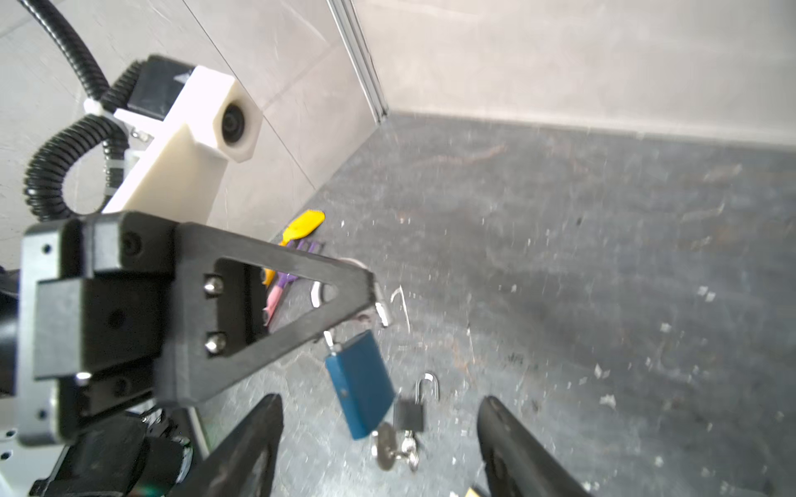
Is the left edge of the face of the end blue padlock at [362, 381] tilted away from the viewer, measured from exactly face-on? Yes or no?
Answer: no
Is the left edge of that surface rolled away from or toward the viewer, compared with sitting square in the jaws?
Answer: toward
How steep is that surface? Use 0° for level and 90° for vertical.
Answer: 69 degrees
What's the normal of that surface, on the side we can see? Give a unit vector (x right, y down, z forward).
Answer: [0.75, -0.35, -0.56]
